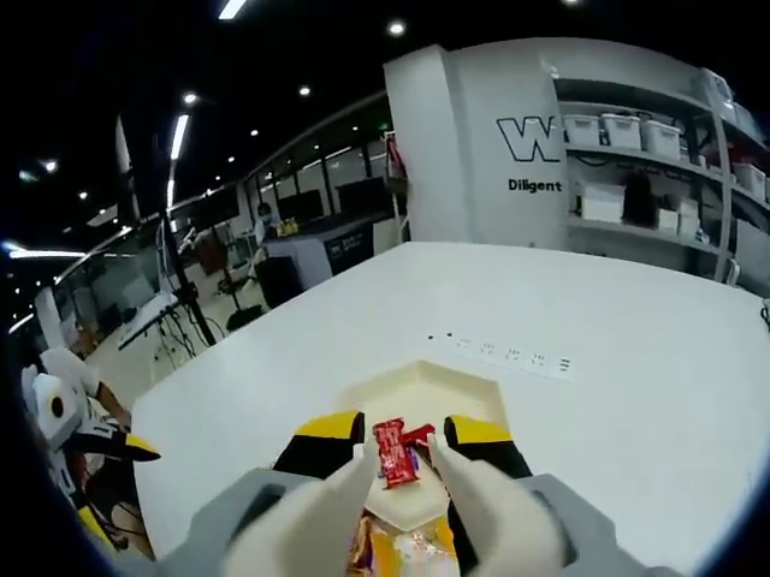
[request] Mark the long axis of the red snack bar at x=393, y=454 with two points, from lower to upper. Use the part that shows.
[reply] x=402, y=486 and x=384, y=422
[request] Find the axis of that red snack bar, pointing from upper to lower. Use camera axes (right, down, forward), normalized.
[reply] x=0.18, y=0.35, z=-0.92
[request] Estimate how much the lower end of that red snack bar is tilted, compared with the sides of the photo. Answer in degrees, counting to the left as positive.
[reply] -16
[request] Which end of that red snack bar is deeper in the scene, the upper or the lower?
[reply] The upper end
